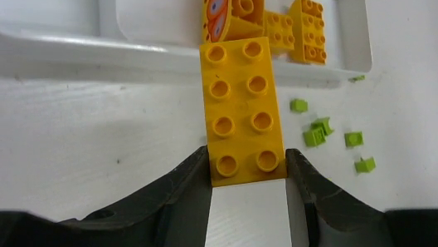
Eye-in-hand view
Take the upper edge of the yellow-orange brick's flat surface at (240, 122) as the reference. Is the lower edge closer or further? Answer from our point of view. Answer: Closer.
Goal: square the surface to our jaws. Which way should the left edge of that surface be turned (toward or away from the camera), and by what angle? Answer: Turn it 1 degree away from the camera.
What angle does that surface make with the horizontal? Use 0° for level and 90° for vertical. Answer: 40 degrees.
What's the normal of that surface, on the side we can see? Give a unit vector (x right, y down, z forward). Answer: x=-0.13, y=-0.19, z=-0.97
